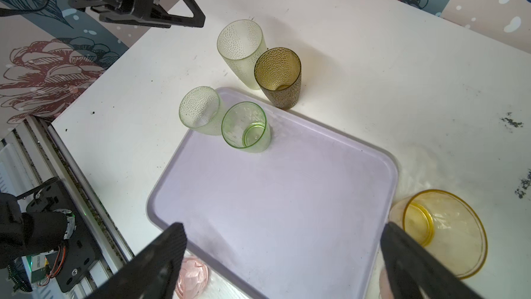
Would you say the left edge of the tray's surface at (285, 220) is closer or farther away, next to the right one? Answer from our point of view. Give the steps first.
Normal (right, down, forward): [-0.23, -0.22, -0.95]
Result: Farther away
